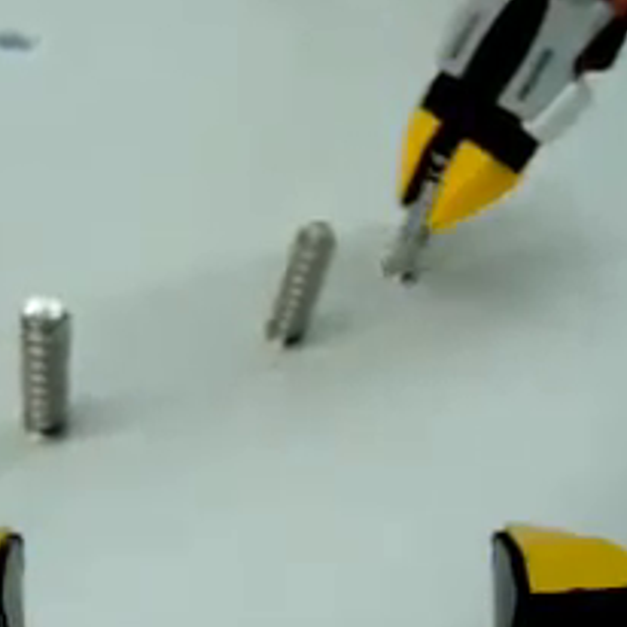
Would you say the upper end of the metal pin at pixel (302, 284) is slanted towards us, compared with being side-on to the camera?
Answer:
Yes
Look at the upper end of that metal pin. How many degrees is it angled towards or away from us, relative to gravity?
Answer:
4 degrees away from us
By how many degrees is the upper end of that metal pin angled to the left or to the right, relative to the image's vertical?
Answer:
18 degrees to the right
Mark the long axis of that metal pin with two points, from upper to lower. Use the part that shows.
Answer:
(321, 222) and (282, 345)
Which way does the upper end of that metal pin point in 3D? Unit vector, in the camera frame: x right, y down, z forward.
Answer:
(0.26, -0.76, -0.59)
